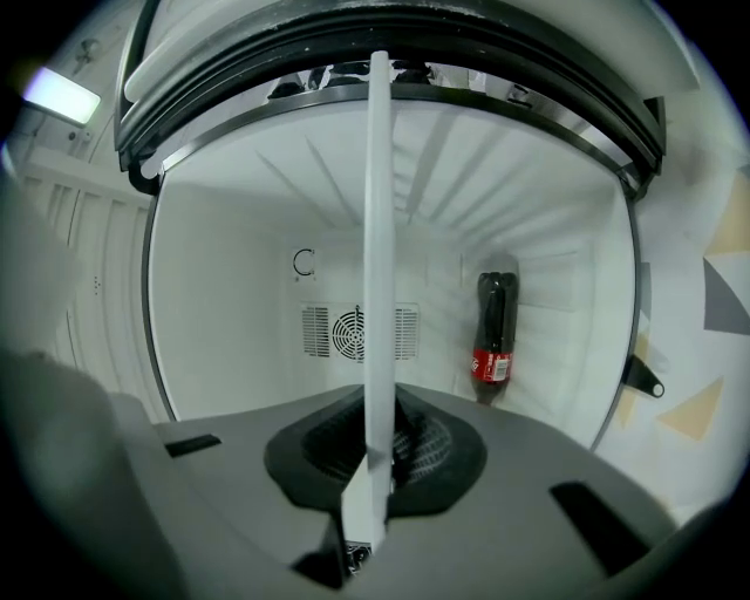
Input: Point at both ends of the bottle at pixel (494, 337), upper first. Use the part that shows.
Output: (496, 272) and (485, 404)
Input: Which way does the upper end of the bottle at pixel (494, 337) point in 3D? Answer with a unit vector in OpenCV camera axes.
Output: x=0.03, y=-1.00, z=0.00
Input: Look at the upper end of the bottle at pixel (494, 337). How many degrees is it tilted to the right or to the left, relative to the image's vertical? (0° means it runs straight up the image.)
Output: right by 5 deg
